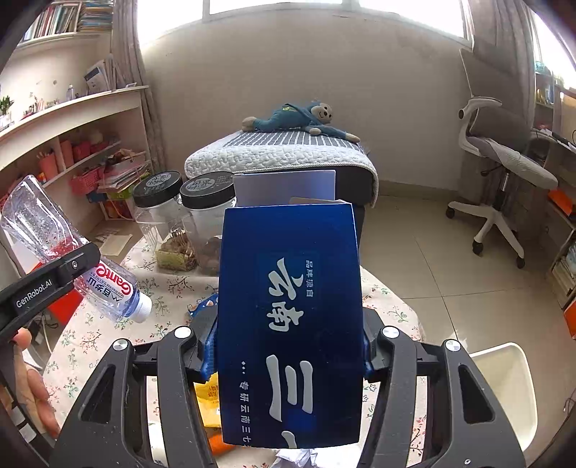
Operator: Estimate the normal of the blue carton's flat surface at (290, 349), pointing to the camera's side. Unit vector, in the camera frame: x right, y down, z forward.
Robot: [-0.06, -0.37, -0.93]
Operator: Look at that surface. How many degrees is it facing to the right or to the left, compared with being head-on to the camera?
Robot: 3° to the left
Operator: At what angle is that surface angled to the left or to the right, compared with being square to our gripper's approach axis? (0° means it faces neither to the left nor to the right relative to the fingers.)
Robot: 4° to the left
